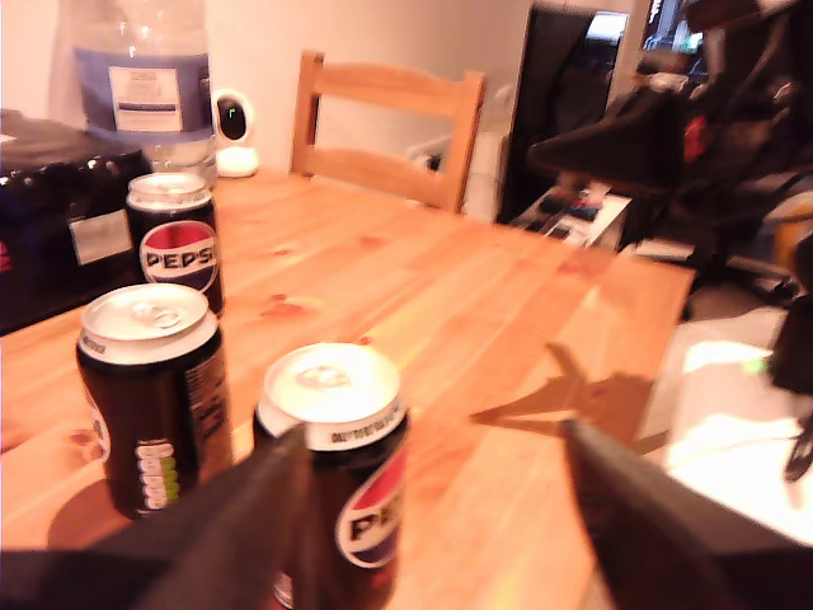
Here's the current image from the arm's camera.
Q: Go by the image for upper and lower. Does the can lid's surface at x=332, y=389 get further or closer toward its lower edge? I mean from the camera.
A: closer
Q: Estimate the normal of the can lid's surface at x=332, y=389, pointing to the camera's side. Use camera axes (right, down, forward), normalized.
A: (0.06, -0.89, -0.46)
